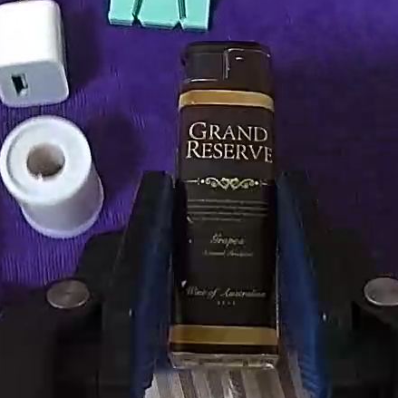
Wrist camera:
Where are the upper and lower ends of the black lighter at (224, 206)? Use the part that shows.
(226, 42) and (221, 368)
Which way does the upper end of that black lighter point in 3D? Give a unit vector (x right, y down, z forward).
(0.03, -0.96, 0.26)
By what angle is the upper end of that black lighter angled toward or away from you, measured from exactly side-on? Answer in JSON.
{"direction": "away", "degrees": 16}
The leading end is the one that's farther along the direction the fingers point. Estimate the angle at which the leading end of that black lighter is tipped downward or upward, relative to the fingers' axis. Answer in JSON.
{"direction": "up", "degrees": 44}
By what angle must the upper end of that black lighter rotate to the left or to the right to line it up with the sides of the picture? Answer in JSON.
{"turn": "left", "degrees": 1}
